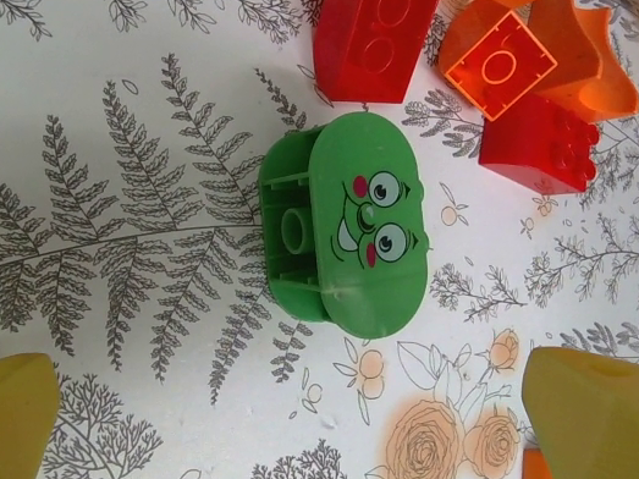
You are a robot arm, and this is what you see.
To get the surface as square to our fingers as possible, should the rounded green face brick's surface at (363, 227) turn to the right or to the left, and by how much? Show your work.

Normal (right, down, forward): [0.54, 0.00, -0.84]
Fingers: [-0.06, -0.51, 0.86]
Result: Turn it left by 33 degrees.

